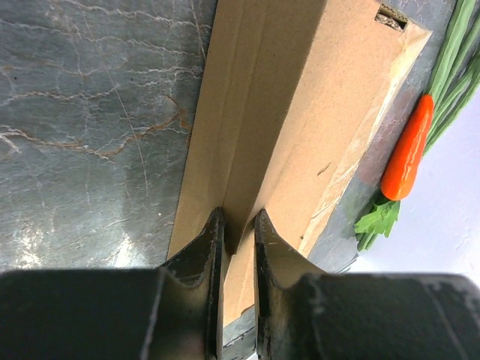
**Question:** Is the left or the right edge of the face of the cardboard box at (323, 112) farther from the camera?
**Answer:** The right edge

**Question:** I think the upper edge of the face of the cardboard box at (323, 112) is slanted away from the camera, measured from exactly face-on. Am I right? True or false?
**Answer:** False

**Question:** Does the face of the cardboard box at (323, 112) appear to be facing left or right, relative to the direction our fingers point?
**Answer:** Right

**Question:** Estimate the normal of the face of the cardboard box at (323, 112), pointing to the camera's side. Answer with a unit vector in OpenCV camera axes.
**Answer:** [0.65, 0.55, -0.52]

